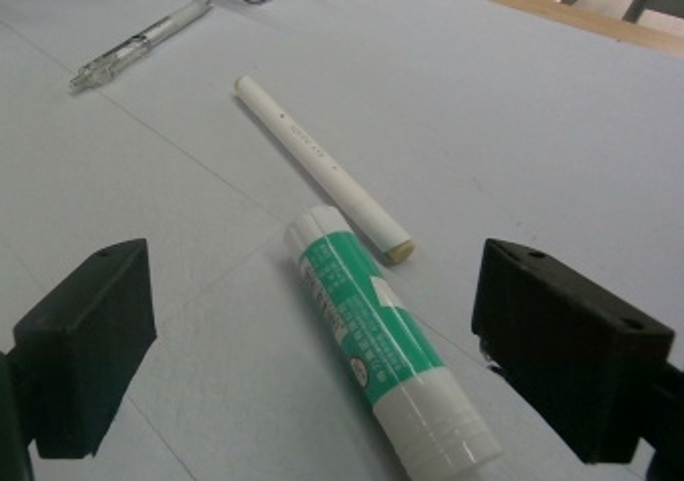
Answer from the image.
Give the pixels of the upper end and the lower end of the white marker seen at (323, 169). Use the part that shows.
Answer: (236, 80) and (408, 256)
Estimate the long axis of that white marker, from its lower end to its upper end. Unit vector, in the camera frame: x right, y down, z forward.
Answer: [-0.58, -0.67, 0.47]
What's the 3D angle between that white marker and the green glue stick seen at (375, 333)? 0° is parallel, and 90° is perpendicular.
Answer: 8 deg
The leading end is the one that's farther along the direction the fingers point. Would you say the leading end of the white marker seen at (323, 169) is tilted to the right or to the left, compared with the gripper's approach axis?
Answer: left
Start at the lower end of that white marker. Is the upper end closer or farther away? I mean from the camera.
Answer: farther away
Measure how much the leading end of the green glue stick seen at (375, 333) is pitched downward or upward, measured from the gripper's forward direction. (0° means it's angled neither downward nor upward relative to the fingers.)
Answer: up by 34 deg
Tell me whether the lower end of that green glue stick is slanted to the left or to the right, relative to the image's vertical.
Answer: right
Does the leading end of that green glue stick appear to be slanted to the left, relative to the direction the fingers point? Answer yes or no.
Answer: yes
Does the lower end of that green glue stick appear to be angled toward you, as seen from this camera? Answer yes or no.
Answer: yes
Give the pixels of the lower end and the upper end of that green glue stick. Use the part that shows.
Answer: (460, 477) and (304, 214)
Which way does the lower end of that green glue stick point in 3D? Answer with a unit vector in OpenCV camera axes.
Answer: [0.46, 0.73, -0.50]
